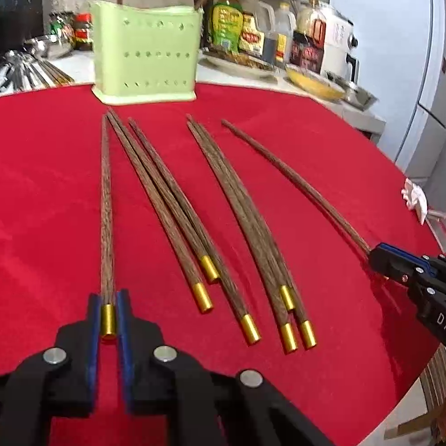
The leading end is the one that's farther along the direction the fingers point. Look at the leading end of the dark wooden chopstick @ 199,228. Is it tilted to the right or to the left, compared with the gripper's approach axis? left
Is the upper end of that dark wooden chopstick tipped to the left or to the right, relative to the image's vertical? left
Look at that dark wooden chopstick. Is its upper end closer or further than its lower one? further
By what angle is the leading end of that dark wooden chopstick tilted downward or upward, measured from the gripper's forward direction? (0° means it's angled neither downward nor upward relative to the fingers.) 32° up
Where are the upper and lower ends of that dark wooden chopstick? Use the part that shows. 130,120 and 256,342
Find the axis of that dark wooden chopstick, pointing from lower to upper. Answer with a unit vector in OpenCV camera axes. x=-0.46, y=-0.69, z=0.56
